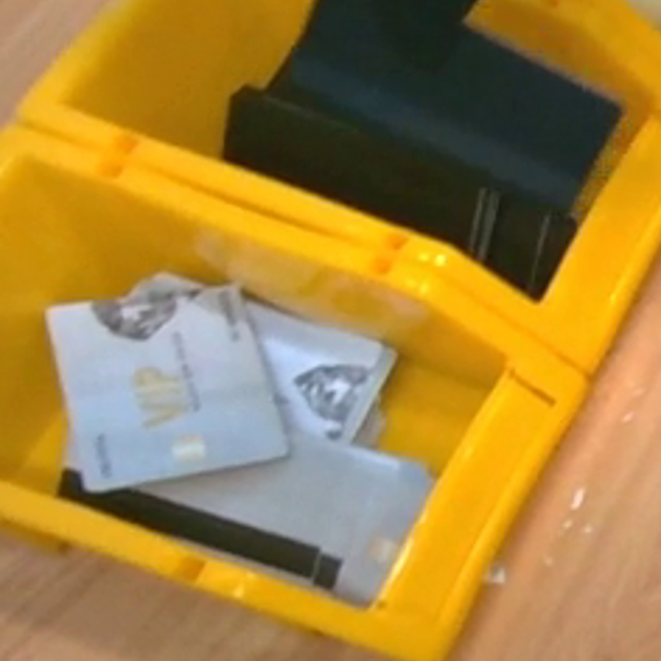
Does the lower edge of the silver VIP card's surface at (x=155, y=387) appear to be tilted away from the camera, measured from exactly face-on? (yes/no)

no

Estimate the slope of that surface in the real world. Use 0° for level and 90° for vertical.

19°

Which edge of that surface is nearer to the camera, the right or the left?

the right edge

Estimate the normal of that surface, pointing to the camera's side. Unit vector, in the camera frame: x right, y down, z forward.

[-0.16, -0.68, -0.72]

